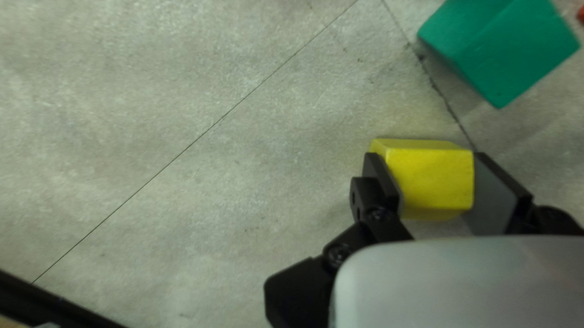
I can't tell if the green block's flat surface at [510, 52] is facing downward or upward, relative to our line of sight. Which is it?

Downward

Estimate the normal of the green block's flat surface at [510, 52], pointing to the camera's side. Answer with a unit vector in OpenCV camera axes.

(-0.01, 0.57, -0.82)

